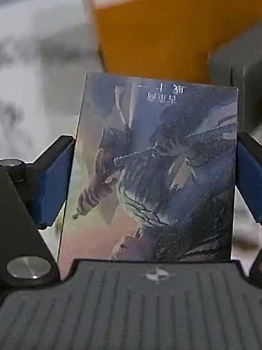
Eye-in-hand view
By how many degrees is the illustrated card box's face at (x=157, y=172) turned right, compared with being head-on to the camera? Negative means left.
-3
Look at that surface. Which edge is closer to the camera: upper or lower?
Lower.
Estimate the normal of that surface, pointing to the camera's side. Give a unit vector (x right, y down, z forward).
[-0.11, -0.15, -0.98]
